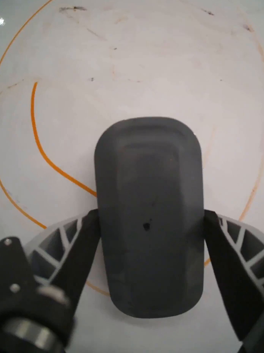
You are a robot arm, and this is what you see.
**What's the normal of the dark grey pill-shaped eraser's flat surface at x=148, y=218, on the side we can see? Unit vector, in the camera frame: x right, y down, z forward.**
[-0.09, 0.13, -0.99]

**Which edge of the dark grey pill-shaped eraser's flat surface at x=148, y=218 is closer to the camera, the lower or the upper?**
Upper.

